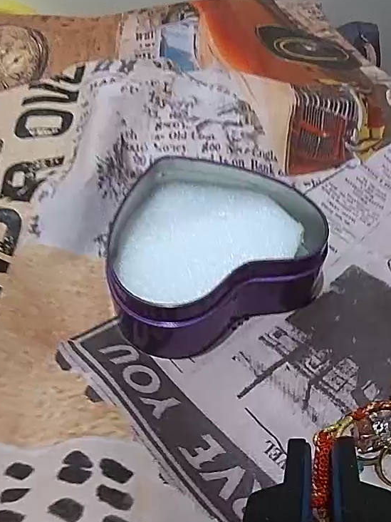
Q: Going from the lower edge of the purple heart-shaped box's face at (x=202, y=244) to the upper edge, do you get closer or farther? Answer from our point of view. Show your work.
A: Normal (right, down, forward): (-0.05, -0.68, -0.73)
Result: Farther
